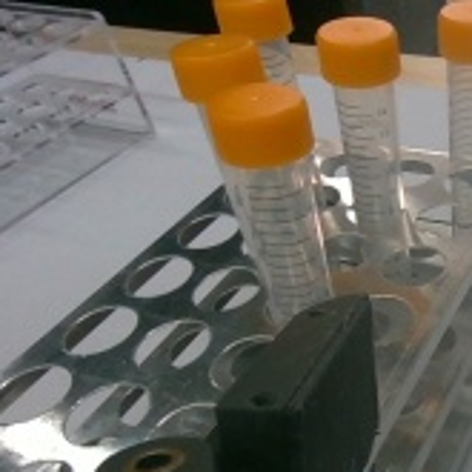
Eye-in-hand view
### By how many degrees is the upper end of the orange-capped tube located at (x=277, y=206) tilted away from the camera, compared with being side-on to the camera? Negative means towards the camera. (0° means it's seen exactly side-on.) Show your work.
Ends: upper (x=246, y=84); lower (x=306, y=317)
Axis, lower to upper (right, down, forward): [-0.22, -0.82, -0.53]
Result: -31

